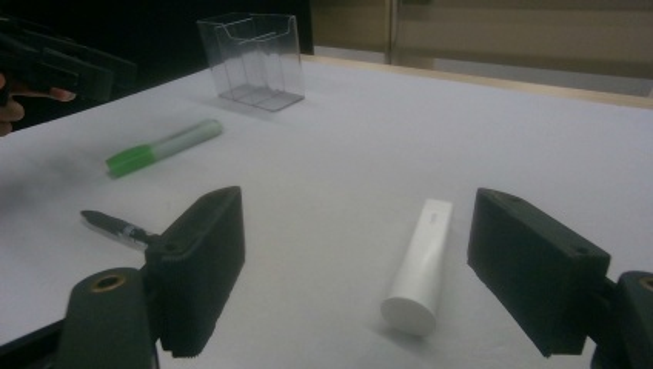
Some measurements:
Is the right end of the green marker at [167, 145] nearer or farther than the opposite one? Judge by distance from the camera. Farther.
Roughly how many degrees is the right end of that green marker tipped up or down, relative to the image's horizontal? Up by 22 deg.
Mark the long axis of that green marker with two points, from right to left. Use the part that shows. [220, 124] and [108, 169]
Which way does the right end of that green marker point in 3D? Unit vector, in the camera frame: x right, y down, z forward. (0.72, -0.44, 0.53)
